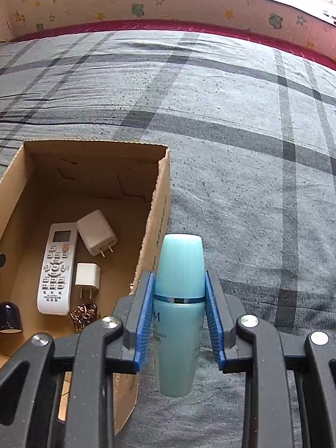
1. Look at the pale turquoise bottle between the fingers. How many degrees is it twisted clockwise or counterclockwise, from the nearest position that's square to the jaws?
CW by 3°
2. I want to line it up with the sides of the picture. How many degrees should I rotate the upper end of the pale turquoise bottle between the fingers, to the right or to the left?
turn it left by 4°
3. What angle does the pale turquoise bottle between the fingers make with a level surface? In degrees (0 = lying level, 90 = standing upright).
19°
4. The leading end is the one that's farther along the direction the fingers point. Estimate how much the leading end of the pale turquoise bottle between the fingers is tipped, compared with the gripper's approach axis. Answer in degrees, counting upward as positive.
66
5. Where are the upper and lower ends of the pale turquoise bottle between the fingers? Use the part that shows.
(183, 234) and (173, 396)
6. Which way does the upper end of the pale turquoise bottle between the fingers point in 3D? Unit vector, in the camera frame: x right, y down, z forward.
[0.06, -0.99, 0.13]
